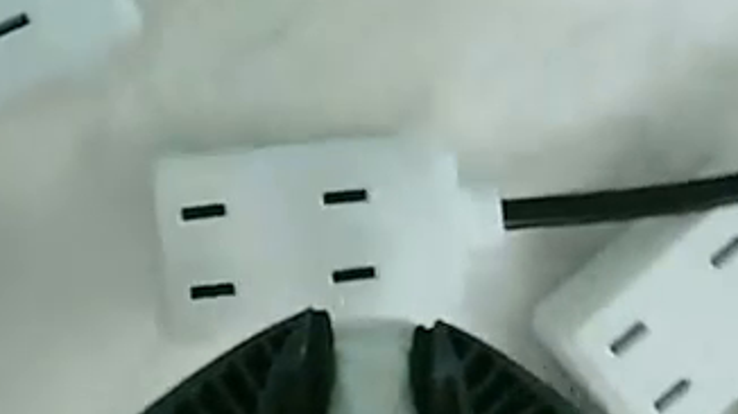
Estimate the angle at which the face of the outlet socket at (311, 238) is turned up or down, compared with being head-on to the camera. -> 3 deg down
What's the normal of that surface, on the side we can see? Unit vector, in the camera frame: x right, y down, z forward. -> [0.03, 0.03, -1.00]
